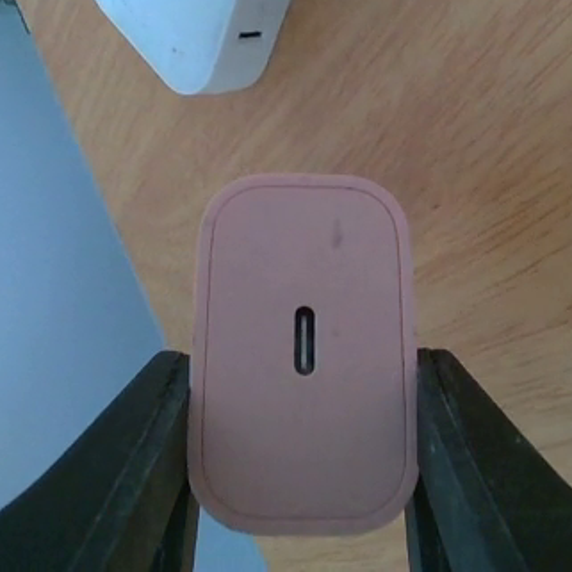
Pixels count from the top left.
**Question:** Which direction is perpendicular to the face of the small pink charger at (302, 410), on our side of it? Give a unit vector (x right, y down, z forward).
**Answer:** (-0.01, -0.18, -0.98)

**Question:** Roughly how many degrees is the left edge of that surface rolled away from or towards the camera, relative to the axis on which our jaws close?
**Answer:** Towards by 1 deg.

